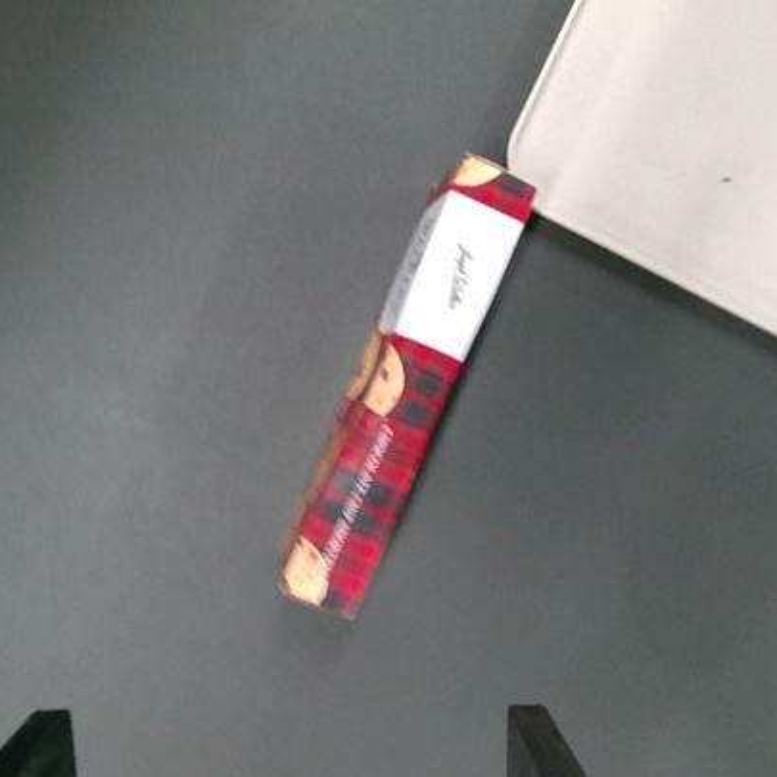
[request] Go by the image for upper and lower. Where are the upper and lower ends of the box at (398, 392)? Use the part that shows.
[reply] (496, 164) and (307, 604)
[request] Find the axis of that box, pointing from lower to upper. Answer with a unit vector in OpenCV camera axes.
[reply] [0.39, -0.92, 0.01]
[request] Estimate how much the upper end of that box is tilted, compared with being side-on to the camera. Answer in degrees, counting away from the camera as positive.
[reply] 1
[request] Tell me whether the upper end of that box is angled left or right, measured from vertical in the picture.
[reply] Right.
